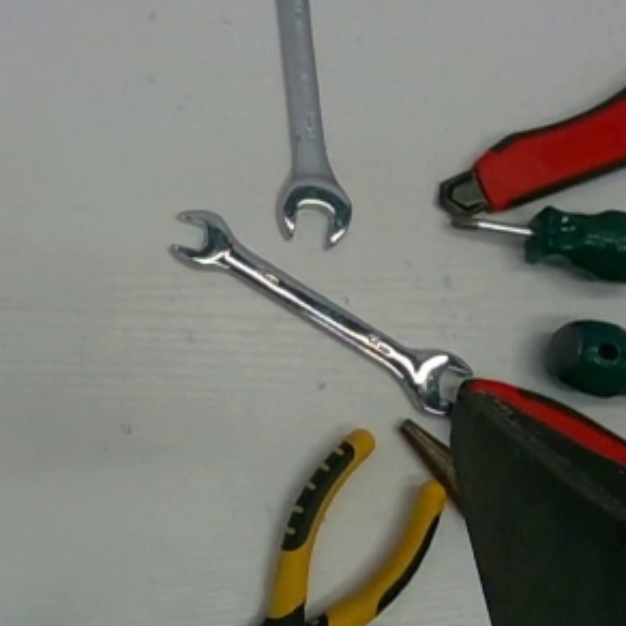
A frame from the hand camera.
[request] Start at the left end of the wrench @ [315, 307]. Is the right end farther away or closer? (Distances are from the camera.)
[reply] Farther away
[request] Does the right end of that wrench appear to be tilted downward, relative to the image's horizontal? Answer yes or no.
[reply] Yes
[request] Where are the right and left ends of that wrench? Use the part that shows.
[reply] [460, 396] and [174, 222]
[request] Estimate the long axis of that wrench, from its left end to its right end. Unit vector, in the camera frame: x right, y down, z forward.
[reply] x=0.84, y=0.51, z=0.15
